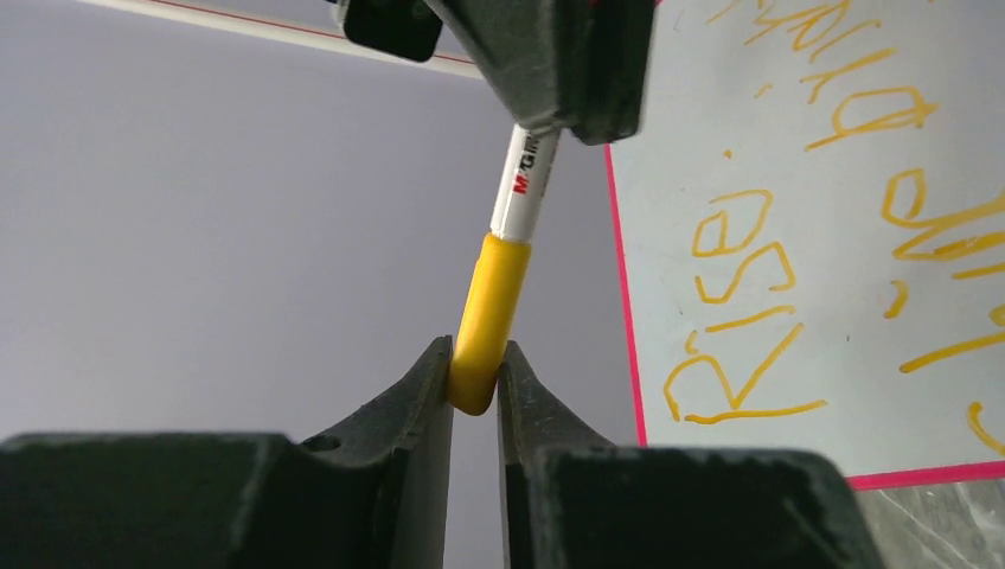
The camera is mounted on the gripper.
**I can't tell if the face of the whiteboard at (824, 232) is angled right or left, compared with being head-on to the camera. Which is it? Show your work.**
Normal (right, down, forward): (-0.72, -0.36, -0.60)
Result: left

